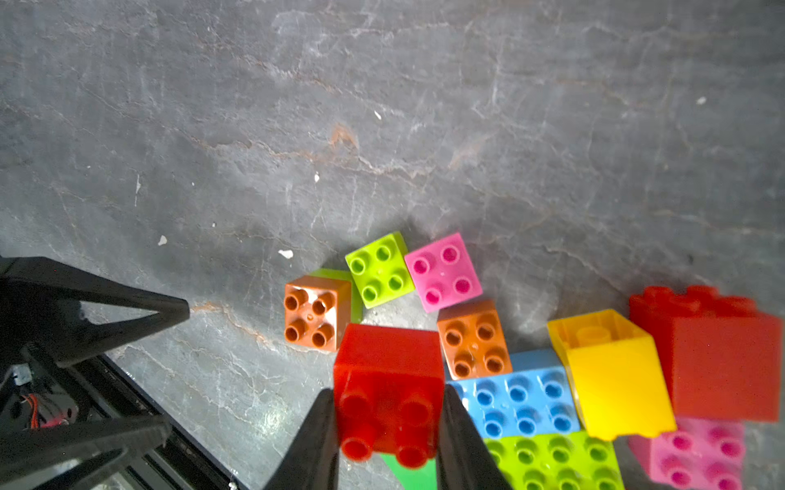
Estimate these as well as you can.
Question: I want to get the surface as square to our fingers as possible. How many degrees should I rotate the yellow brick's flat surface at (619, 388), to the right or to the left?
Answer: Turn it 17 deg to the right

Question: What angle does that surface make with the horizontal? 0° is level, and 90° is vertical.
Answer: 1 deg

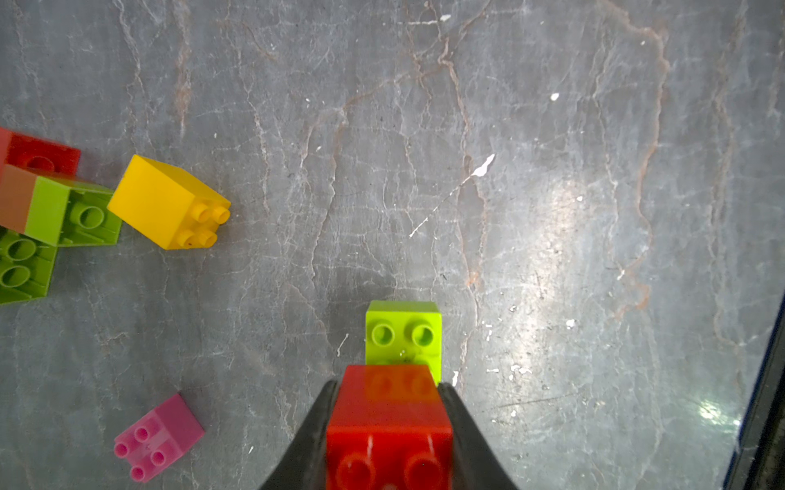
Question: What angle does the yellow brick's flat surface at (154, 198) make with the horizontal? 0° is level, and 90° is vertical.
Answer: 0 deg

